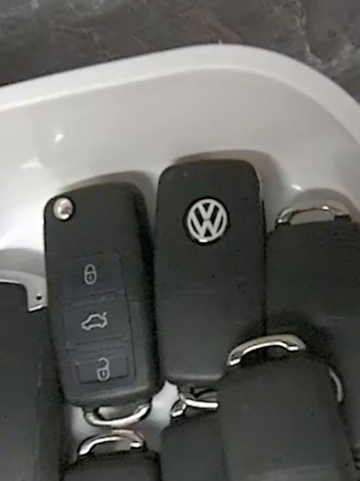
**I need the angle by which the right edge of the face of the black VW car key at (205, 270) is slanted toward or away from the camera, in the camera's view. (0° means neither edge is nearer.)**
15° toward.

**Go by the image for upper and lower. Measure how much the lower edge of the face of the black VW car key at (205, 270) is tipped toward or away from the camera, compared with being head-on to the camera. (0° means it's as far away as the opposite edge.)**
2° toward.

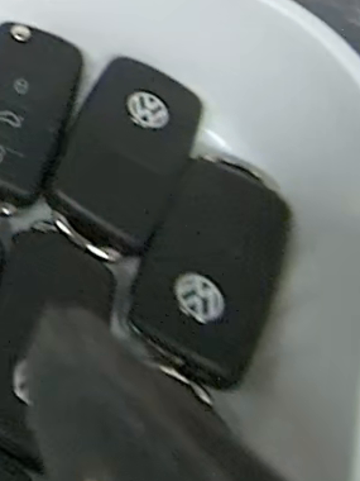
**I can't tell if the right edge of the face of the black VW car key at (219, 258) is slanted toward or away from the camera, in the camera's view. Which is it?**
Away.

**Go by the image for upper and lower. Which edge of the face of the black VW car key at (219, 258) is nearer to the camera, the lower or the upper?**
Lower.

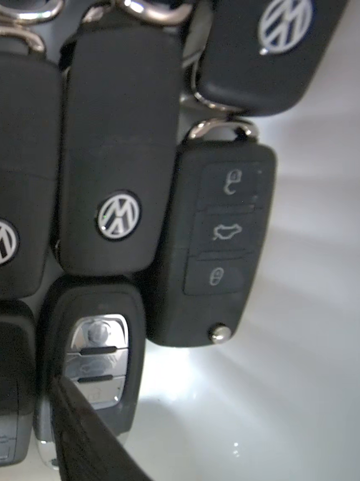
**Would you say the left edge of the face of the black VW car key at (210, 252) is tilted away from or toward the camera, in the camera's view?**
Toward.

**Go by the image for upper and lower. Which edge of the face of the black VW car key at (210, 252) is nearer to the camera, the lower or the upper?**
Upper.

